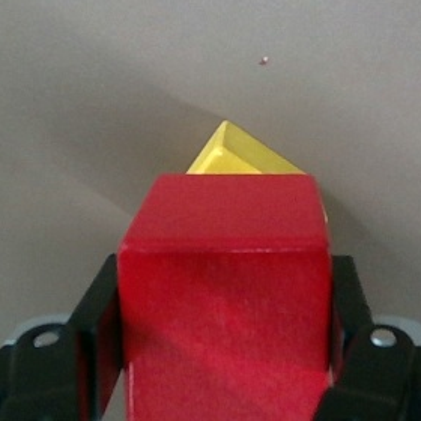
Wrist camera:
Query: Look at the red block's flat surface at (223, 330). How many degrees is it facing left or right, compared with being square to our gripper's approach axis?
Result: 1° right
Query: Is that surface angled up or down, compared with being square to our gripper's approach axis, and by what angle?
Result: 0°
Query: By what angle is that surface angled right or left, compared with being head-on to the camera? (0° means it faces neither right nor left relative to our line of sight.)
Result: 3° left
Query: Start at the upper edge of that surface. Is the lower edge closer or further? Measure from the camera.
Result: Further
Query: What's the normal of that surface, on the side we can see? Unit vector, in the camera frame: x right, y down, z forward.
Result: [-0.07, 0.32, -0.94]
